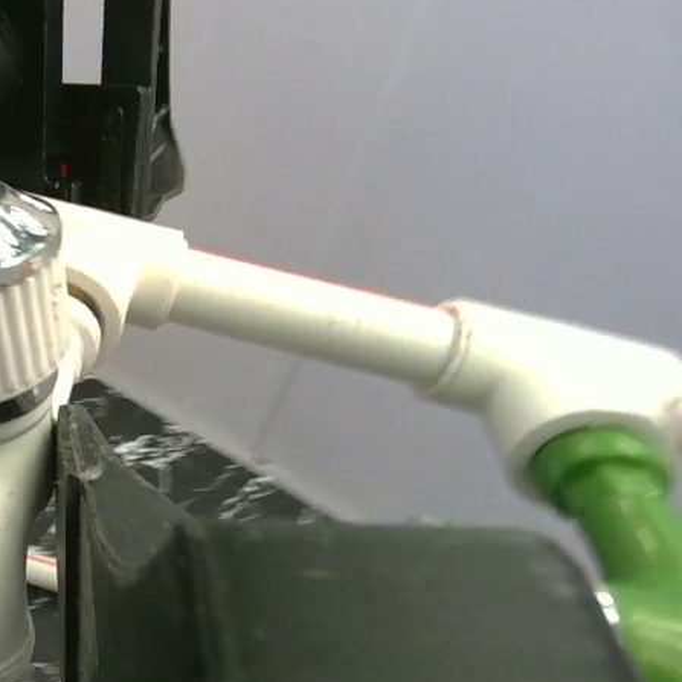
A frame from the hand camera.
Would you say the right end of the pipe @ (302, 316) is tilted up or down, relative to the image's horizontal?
down

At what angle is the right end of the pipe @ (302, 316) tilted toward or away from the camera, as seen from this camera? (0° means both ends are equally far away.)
15° away

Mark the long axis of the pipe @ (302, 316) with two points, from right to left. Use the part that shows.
(450, 355) and (172, 283)

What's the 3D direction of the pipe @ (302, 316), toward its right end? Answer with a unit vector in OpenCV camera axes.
x=0.92, y=0.26, z=0.31

